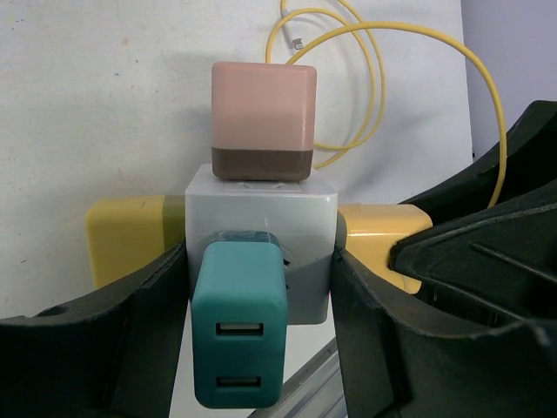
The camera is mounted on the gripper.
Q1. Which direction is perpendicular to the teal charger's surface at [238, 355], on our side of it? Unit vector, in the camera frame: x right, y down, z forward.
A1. [0.07, 0.29, -0.95]

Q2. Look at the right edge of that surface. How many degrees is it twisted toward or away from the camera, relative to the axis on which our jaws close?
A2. away by 4 degrees

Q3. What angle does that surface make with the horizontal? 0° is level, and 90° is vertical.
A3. 41 degrees

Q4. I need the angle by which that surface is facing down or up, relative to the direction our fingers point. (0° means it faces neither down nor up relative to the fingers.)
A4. up by 33 degrees

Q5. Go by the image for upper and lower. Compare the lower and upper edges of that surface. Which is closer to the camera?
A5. upper

